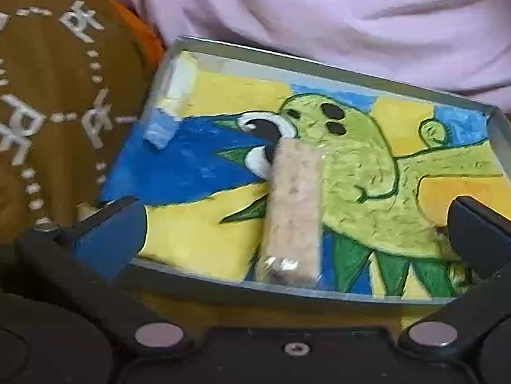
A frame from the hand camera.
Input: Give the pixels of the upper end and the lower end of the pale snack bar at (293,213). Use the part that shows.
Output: (300,139) and (287,287)
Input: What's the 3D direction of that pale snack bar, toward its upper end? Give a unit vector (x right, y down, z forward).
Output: (0.13, -0.72, 0.69)
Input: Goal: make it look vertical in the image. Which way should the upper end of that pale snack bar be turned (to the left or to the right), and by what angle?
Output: turn it left by 5 deg
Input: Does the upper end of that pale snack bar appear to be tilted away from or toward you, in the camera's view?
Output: away
